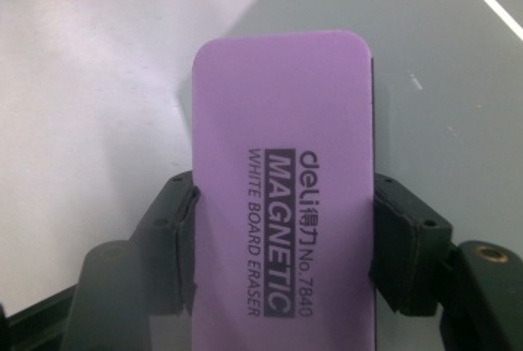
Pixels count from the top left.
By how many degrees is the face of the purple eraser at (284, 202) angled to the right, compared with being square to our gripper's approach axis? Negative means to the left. -10
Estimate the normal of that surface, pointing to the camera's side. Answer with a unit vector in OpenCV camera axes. [-0.12, -0.03, -0.99]
